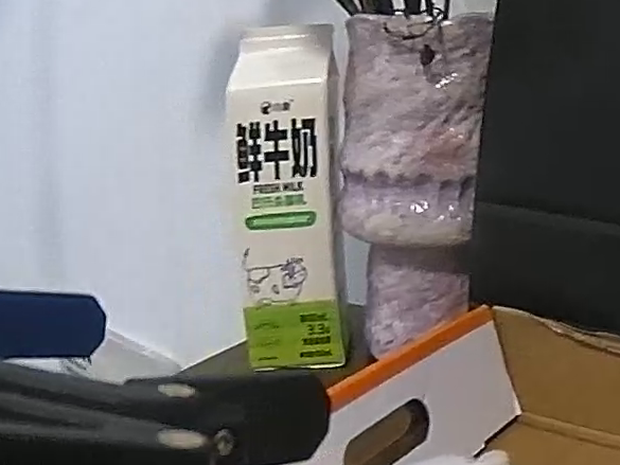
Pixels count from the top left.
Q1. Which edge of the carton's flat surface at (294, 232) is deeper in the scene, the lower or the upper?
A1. lower

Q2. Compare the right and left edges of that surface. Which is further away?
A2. left

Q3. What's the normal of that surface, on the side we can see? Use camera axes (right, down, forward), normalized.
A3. x=-0.14, y=0.23, z=-0.96

